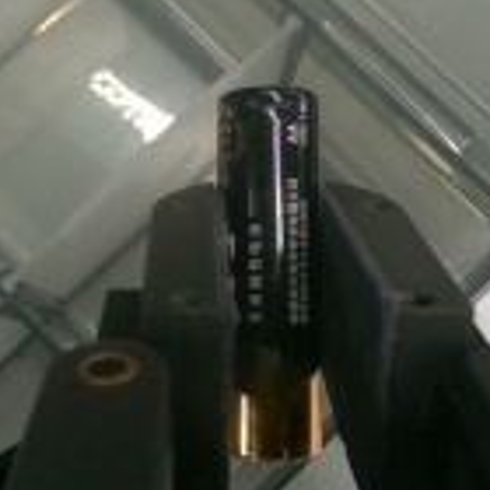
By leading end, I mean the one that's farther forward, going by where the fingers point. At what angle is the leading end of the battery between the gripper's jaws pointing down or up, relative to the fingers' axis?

70 degrees up

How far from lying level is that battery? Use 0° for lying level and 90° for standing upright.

8 degrees

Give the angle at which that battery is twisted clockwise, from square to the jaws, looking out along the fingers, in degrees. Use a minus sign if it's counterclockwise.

-2

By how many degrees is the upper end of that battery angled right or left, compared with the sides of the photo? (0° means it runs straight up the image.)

1 degree left

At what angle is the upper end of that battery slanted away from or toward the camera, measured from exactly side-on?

2 degrees toward the camera

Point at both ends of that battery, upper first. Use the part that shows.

(271, 88) and (280, 460)

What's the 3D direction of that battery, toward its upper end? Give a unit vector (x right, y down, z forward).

[-0.02, -1.00, 0.00]

